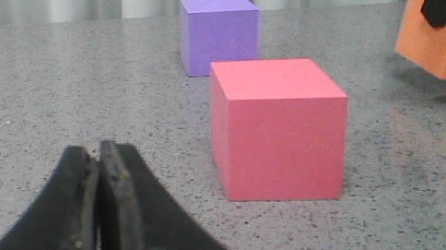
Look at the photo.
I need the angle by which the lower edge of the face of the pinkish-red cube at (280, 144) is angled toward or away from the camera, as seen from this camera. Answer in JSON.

{"direction": "away", "degrees": 28}

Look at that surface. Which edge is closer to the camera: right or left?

the left edge

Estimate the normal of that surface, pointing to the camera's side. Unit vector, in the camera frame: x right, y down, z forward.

(0.13, 0.43, -0.89)

